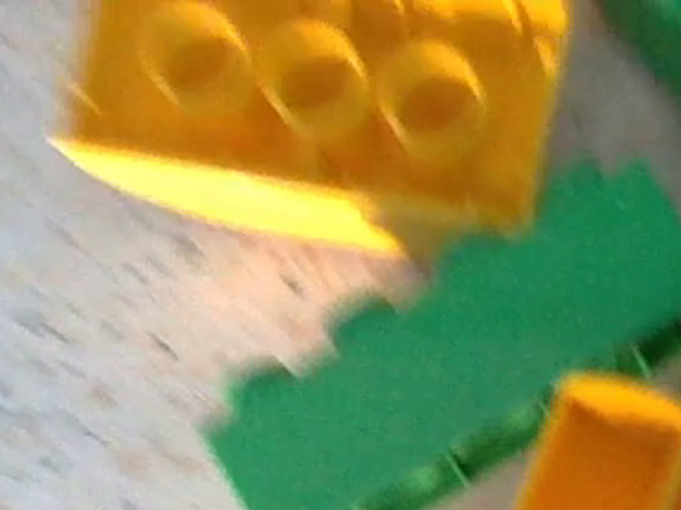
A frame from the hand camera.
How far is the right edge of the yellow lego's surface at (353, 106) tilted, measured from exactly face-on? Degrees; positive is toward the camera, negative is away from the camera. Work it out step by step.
Normal (right, down, forward): x=-0.23, y=-0.33, z=-0.92
Result: 13
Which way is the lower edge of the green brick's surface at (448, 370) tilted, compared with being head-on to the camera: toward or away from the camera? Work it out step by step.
Normal (right, down, forward): x=-0.23, y=-0.29, z=-0.93
Result: toward the camera
